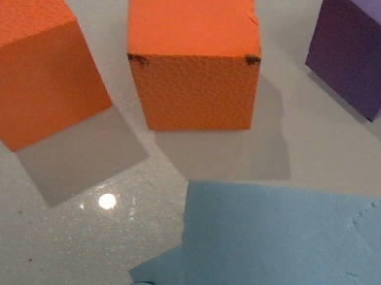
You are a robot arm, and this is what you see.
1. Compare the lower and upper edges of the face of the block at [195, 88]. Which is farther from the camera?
lower
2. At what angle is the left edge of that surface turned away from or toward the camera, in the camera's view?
0 degrees
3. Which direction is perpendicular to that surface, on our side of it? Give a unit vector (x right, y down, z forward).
(0.01, 0.86, -0.51)
